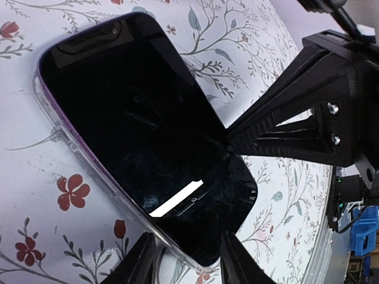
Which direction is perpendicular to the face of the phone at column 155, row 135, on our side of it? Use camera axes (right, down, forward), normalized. (0.59, -0.14, -0.79)
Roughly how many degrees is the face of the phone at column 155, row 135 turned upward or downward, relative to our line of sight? 11° up
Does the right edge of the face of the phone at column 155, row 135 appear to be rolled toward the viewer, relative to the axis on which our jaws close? No
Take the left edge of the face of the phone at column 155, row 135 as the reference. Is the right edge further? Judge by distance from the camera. Yes
